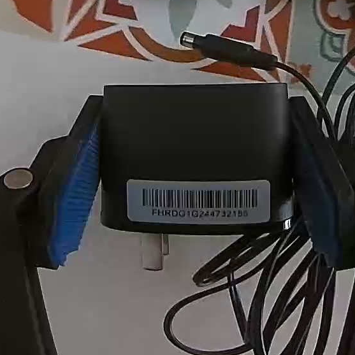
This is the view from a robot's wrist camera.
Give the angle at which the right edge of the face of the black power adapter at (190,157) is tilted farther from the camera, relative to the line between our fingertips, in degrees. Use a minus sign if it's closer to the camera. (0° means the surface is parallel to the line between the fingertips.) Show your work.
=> Normal (right, down, forward): x=-0.13, y=0.11, z=-0.99
Line between the fingertips: x=1.00, y=0.01, z=-0.03
Result: -6
